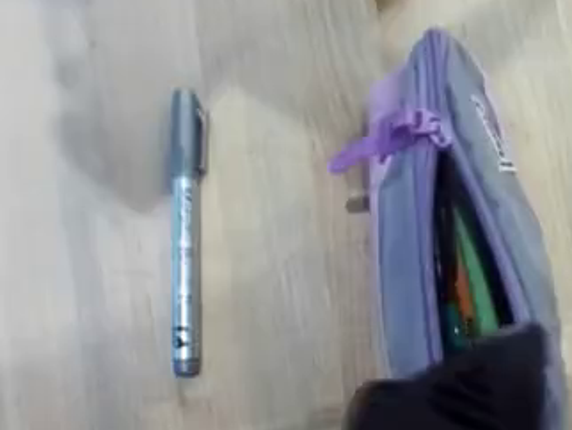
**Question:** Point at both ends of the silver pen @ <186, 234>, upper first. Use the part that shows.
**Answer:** <185, 89> and <187, 376>

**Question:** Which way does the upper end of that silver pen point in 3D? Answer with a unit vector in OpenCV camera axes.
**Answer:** (0.01, -0.98, 0.20)

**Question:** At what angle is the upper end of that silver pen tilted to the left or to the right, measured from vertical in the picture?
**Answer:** 0 degrees.

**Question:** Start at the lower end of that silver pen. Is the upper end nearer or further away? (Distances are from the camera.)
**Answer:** Further away.

